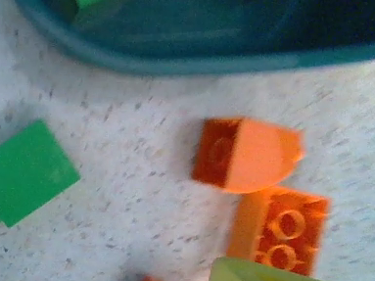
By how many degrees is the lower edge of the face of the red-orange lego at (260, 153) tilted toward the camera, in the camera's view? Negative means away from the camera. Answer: -5
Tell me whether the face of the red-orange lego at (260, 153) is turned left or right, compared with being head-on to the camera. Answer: right
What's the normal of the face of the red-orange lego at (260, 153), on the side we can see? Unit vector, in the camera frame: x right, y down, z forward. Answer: [0.41, 0.04, -0.91]
